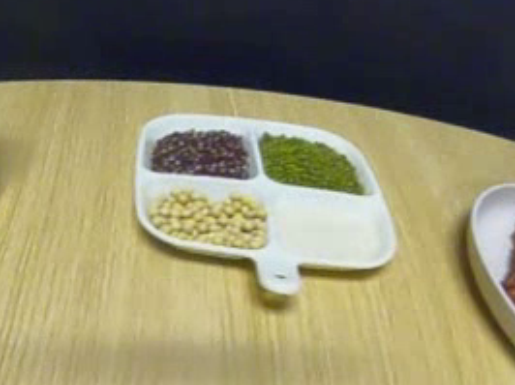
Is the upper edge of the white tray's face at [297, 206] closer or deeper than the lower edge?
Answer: Deeper.
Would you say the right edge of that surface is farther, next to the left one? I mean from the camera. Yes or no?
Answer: Yes.
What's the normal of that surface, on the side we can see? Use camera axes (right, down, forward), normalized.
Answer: (0.10, -0.80, -0.59)
